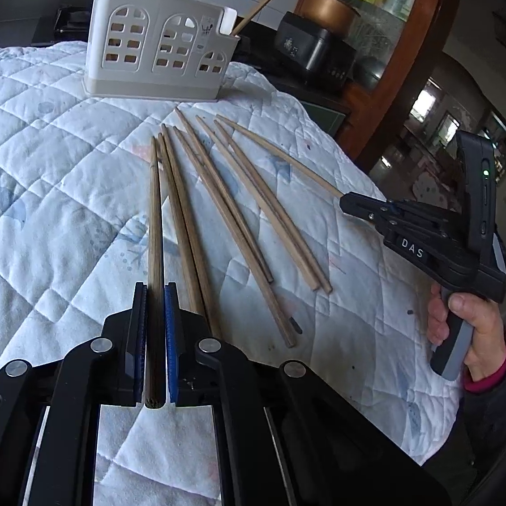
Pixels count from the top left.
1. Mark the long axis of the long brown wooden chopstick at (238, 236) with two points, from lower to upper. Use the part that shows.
(293, 347) and (175, 128)
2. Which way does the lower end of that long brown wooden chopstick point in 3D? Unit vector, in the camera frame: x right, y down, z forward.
x=0.45, y=0.82, z=-0.34
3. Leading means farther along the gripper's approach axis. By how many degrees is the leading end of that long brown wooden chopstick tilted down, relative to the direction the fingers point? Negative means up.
-38
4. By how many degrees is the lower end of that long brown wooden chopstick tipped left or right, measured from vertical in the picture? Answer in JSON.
{"direction": "right", "degrees": 28}
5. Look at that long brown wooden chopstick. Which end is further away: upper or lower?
The upper end.
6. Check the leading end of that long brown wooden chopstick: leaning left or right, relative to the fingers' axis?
Left.
